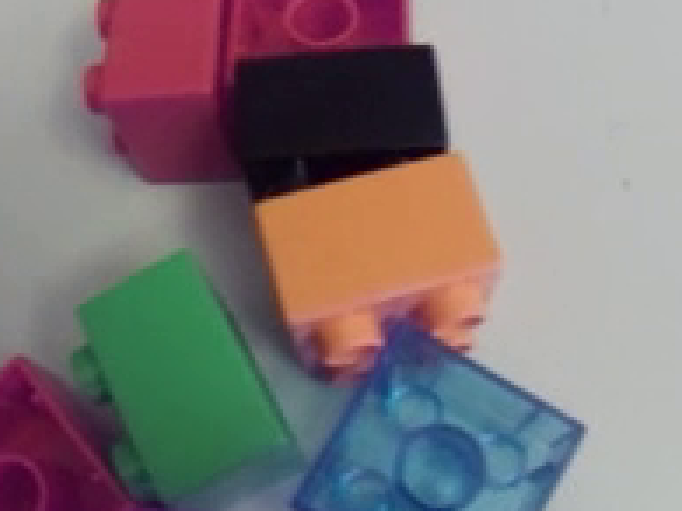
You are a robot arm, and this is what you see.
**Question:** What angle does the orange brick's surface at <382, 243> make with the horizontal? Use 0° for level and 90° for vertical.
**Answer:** 0°

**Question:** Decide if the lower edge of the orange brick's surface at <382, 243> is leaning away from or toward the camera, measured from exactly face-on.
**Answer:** Toward

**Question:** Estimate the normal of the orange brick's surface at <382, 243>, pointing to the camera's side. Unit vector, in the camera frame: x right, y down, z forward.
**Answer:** x=-0.04, y=-0.36, z=-0.93

